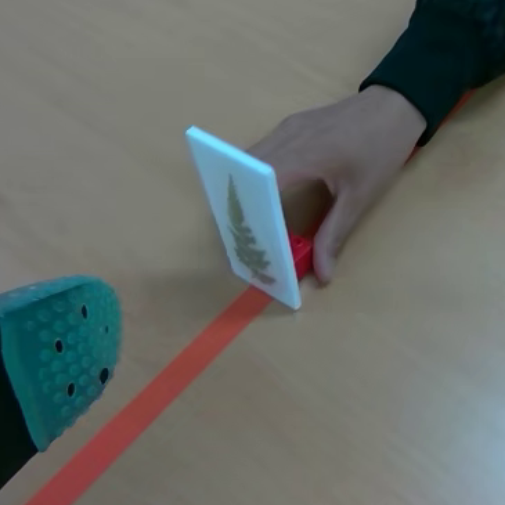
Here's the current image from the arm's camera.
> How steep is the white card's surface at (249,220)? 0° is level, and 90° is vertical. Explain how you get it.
Normal (right, down, forward): [-0.65, 0.64, -0.41]
Up: [-0.21, -0.57, -0.80]
Result: 84 degrees.
